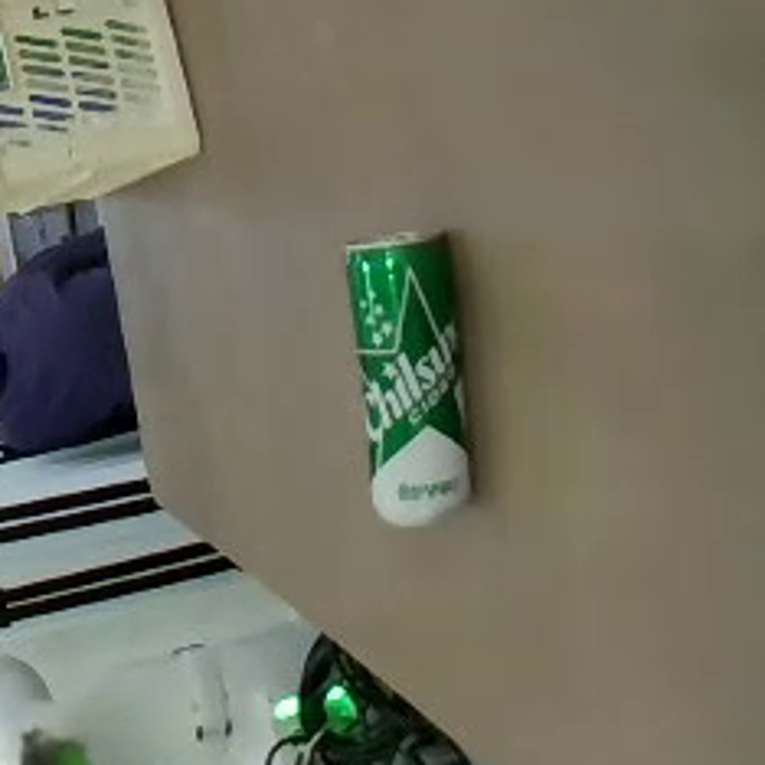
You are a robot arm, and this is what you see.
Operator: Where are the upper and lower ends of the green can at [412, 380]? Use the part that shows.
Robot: [395, 236] and [422, 524]
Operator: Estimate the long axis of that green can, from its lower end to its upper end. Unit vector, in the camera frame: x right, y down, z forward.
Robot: x=-0.09, y=-0.98, z=-0.15
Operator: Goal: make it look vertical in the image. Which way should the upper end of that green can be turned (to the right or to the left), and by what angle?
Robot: turn it 5 degrees right
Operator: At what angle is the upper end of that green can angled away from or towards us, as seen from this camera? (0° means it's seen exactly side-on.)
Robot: 9 degrees towards
